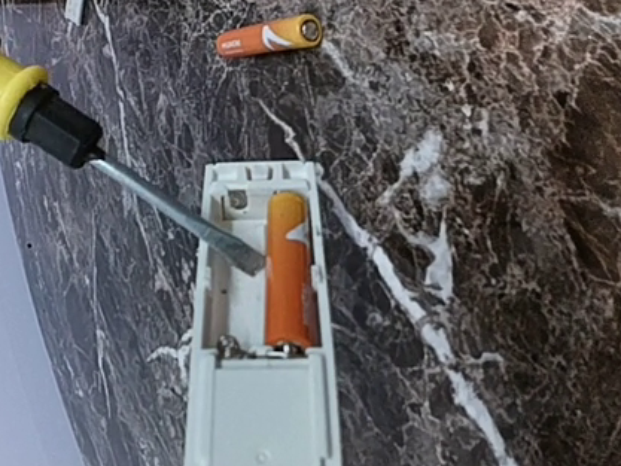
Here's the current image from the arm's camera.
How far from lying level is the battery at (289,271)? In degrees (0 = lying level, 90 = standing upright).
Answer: 30°
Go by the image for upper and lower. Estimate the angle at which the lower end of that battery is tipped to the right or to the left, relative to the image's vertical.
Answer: 1° right
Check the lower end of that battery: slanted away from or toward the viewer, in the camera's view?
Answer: toward
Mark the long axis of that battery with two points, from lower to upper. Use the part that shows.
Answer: (290,350) and (287,192)
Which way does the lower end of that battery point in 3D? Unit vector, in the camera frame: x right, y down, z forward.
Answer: [0.04, 0.77, -0.63]
